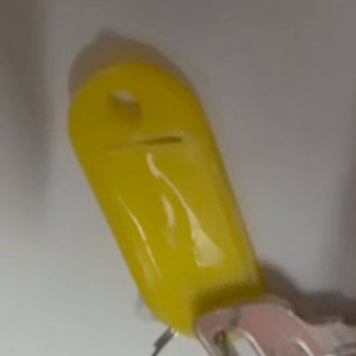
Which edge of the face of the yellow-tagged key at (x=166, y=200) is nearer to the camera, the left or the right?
Right.

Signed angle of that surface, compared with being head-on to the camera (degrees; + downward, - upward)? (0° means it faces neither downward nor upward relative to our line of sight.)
37

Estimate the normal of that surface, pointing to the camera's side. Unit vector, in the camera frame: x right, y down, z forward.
x=-0.30, y=0.55, z=-0.78

